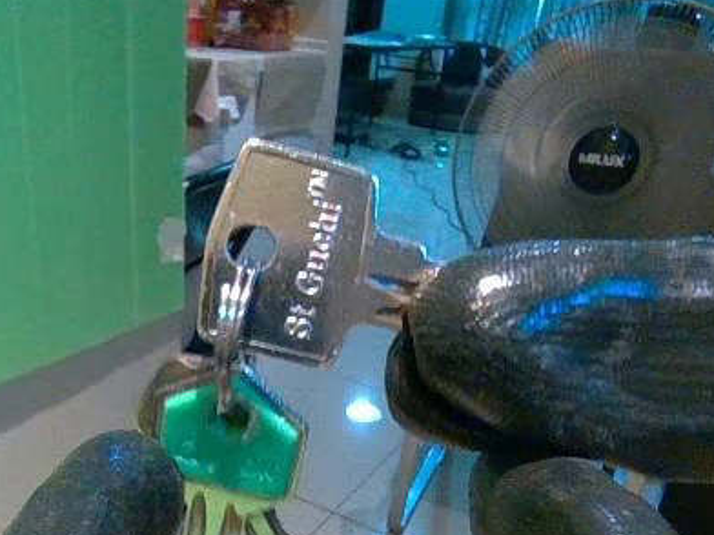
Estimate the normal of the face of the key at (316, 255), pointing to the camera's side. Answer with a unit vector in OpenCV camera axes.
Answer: [0.00, -0.33, -0.95]
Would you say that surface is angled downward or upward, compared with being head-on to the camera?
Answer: Upward
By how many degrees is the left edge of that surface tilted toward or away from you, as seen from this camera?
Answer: 3° away from me
